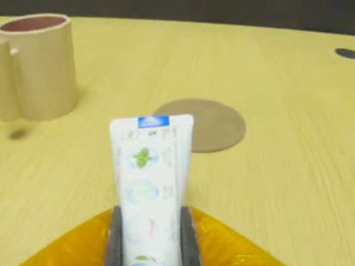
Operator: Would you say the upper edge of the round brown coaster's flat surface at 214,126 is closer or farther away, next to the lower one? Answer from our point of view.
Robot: Farther away
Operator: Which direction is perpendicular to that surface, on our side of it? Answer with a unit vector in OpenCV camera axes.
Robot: (0.05, -0.79, -0.61)
